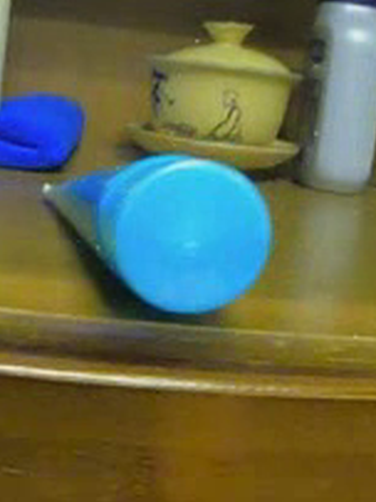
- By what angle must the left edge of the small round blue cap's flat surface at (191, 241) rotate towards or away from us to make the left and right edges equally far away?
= Turn it 8 degrees away from us
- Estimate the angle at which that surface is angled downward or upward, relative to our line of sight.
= 1 degree down
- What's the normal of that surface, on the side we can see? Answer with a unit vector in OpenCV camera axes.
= x=0.13, y=0.04, z=-0.99
